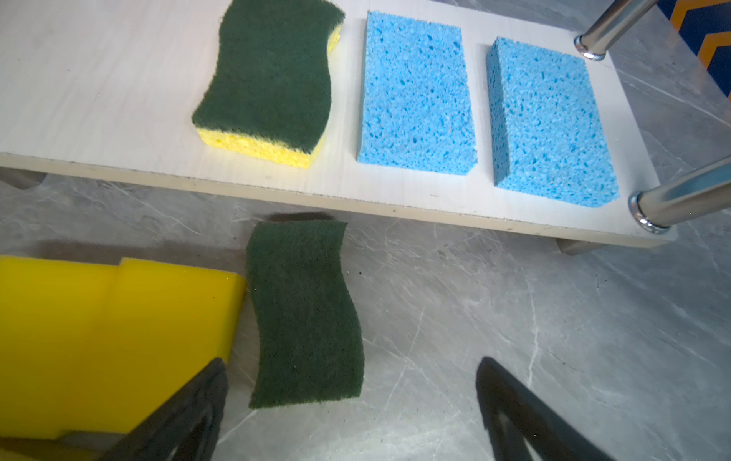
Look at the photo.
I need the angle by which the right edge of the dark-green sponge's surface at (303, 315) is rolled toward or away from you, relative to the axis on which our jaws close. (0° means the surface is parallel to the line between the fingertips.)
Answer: 8° away from me
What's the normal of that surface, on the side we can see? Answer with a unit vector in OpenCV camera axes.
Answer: (0.18, -0.33, -0.92)
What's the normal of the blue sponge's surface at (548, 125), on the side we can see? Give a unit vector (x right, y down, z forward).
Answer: (0.17, -0.34, -0.92)
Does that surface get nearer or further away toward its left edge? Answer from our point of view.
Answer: Nearer
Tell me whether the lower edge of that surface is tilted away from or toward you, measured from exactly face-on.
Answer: Toward me
